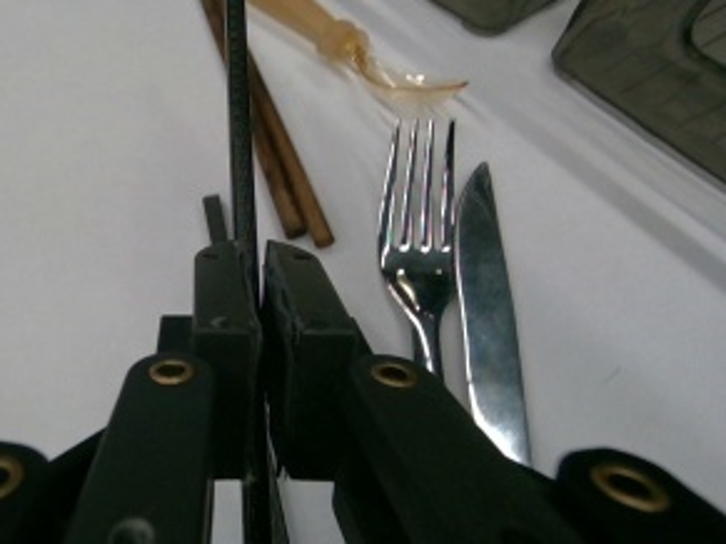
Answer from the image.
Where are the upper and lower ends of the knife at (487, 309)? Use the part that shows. (469, 165) and (505, 464)
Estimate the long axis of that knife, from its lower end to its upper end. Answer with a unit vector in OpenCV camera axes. (0.01, -0.88, 0.47)
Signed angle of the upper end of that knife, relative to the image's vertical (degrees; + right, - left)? -7
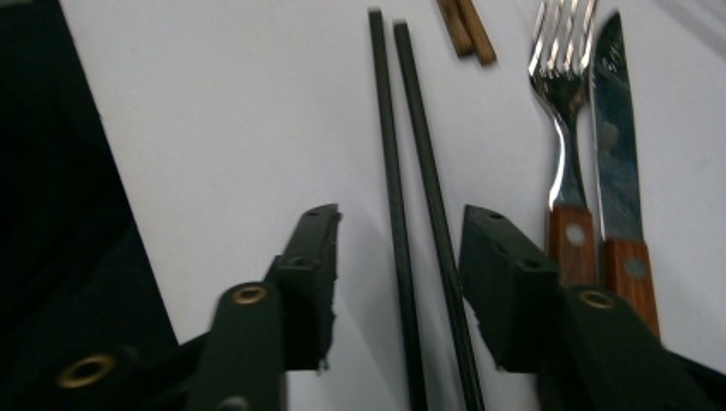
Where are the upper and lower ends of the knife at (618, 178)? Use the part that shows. (603, 16) and (632, 338)
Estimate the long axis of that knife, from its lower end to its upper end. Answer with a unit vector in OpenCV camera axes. (0.20, -0.89, 0.40)
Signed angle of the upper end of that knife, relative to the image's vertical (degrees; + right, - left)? -5
